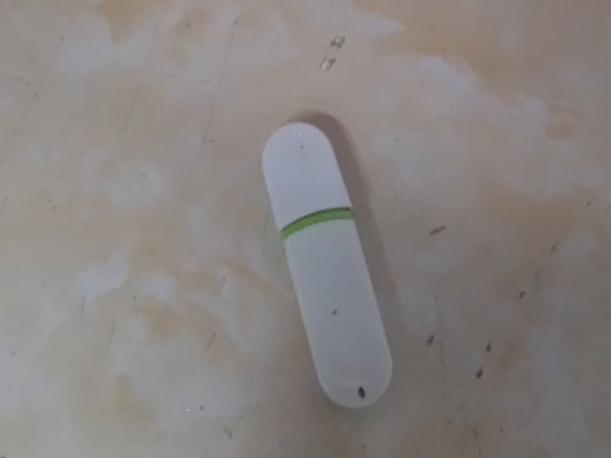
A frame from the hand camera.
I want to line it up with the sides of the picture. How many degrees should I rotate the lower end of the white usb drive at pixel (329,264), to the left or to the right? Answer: Turn it left by 15°.
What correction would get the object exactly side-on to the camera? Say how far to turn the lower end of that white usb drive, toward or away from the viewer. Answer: Turn it away from the viewer by 1°.
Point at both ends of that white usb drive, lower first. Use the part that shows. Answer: (367,406) and (291,121)
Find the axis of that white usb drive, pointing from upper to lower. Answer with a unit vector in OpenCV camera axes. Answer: [0.27, 0.96, -0.08]
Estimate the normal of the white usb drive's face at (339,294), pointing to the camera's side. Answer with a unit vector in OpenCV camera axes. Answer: [0.00, -0.07, -1.00]
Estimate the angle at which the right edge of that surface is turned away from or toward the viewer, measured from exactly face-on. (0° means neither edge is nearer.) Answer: Away by 3°.
